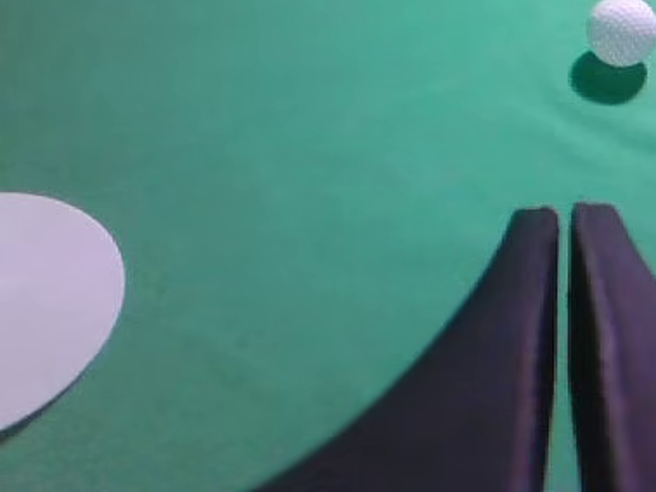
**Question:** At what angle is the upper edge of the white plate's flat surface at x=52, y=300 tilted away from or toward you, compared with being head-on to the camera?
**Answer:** 37 deg away

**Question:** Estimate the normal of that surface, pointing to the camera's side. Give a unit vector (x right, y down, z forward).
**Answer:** x=-0.04, y=-0.61, z=-0.79

